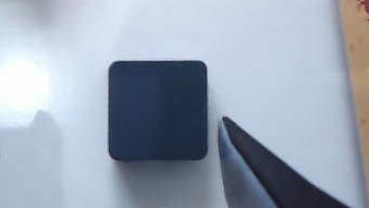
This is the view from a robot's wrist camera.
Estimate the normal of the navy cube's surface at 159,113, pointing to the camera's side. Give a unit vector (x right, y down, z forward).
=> (0.08, 0.07, -0.99)
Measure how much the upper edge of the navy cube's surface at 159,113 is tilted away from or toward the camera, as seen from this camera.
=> 5° toward the camera
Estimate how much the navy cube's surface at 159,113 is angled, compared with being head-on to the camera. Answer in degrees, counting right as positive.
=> 2
